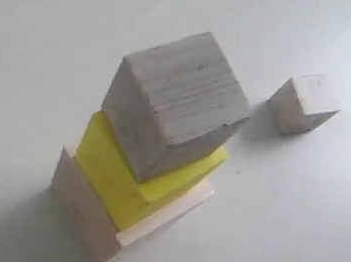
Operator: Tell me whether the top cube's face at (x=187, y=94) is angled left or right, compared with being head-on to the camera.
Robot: Right
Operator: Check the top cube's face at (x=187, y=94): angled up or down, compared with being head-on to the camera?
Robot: Up
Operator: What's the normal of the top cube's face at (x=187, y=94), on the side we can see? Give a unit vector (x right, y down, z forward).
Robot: x=0.32, y=-0.42, z=-0.85
